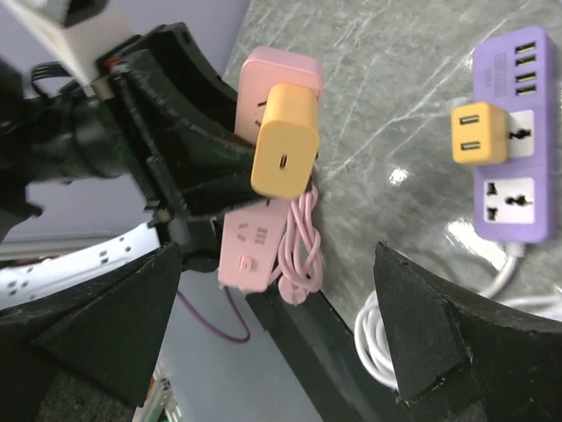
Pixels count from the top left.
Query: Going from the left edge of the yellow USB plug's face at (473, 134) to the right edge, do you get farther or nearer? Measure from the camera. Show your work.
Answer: Normal (right, down, forward): x=-0.71, y=0.06, z=-0.70
Result: Nearer
